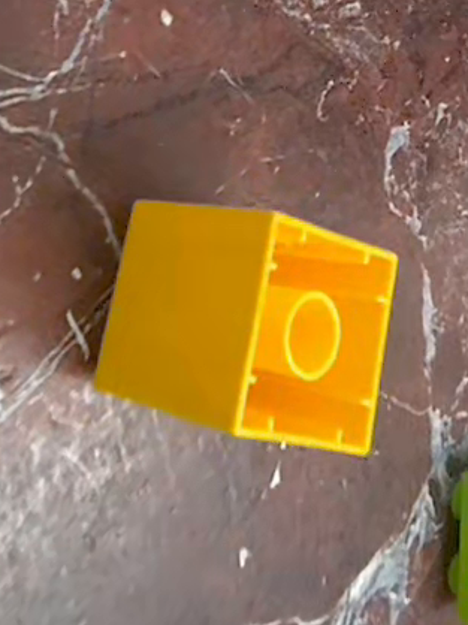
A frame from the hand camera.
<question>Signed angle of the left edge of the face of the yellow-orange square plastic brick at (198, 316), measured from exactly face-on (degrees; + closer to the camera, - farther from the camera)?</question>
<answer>-48</answer>
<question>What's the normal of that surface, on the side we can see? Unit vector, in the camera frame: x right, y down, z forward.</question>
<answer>x=-0.72, y=-0.13, z=-0.69</answer>
